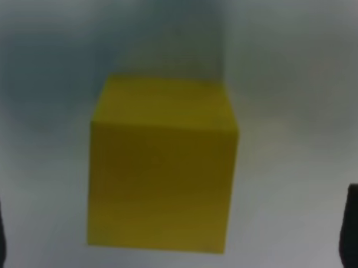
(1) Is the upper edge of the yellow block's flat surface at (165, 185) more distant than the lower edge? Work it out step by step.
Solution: Normal (right, down, forward): [0.02, 0.36, -0.93]
Result: No.
